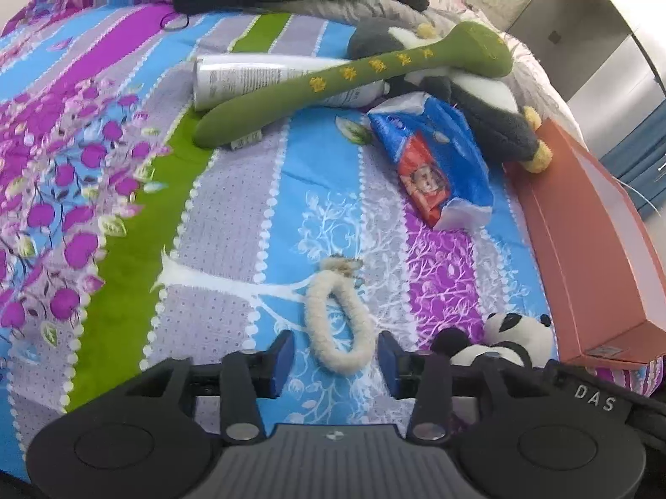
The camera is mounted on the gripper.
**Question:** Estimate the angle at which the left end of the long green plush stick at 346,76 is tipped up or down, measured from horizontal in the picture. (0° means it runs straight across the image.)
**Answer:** Down by 17 degrees.

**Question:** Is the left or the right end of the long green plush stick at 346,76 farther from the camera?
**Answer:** Right.

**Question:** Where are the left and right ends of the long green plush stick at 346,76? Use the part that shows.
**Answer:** 192,141 and 508,43

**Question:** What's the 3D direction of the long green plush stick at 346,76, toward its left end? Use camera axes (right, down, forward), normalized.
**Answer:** [-0.83, 0.49, -0.24]

